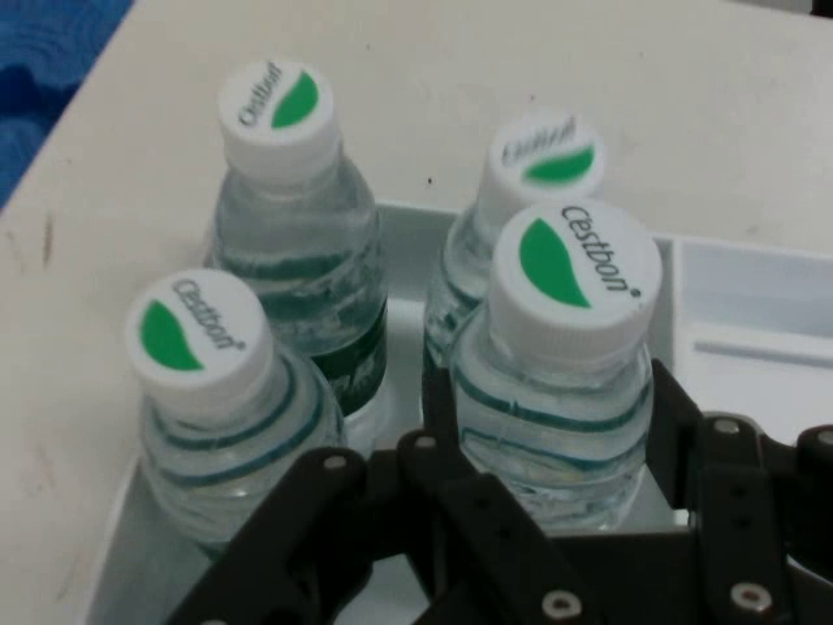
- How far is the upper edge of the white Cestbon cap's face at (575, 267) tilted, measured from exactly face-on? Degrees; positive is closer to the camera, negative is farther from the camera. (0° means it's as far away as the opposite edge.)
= -40
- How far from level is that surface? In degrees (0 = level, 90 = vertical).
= 7 degrees
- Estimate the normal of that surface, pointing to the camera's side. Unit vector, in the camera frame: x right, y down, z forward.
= (-0.05, -0.59, -0.81)
